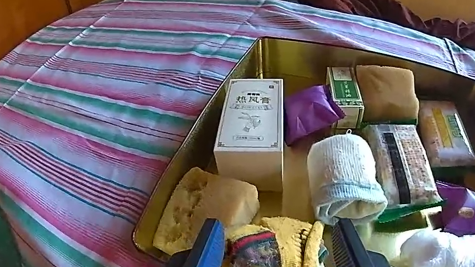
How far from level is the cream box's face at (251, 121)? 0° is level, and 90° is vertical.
3 degrees
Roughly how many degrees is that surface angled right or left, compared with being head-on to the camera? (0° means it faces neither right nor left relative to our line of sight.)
Left by 4 degrees
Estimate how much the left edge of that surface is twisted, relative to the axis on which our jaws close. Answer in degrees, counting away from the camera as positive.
0
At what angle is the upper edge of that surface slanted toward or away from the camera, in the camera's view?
Away from the camera by 49 degrees
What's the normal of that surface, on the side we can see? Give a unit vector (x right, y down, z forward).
x=-0.08, y=-0.73, z=-0.68
